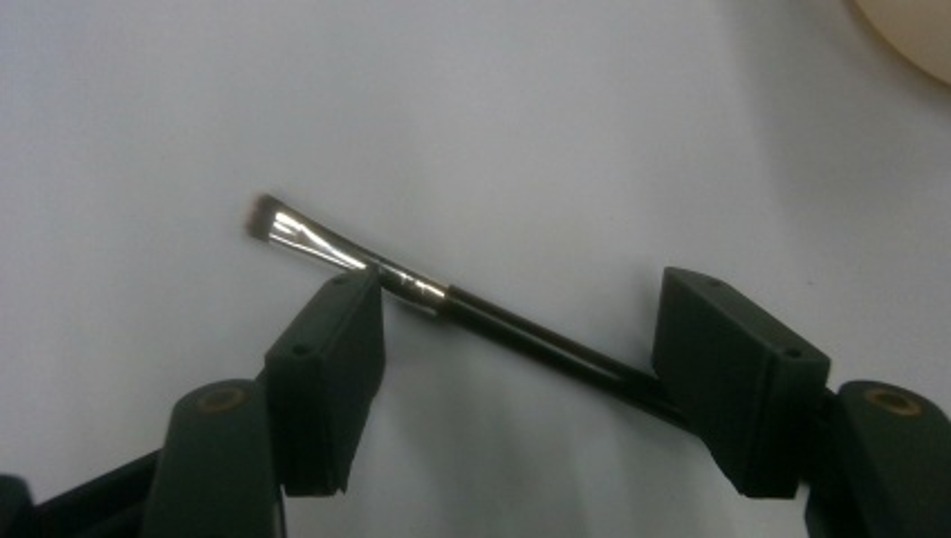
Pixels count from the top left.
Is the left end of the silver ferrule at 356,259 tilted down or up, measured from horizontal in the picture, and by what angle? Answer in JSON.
{"direction": "up", "degrees": 25}
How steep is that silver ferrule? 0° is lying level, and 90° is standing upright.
1°
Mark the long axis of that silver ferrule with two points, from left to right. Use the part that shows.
262,216 and 444,299
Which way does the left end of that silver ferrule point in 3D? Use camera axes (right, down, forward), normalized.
x=-0.91, y=-0.41, z=0.06
